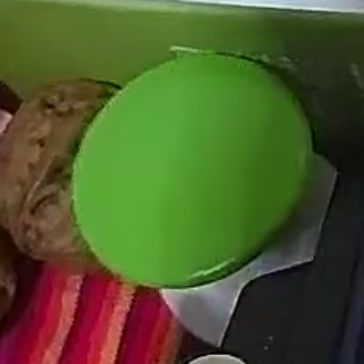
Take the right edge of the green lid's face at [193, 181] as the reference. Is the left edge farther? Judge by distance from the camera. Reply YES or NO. YES
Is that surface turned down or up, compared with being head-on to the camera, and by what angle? 26° up
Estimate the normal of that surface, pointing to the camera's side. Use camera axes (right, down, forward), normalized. x=-0.39, y=-0.40, z=-0.83
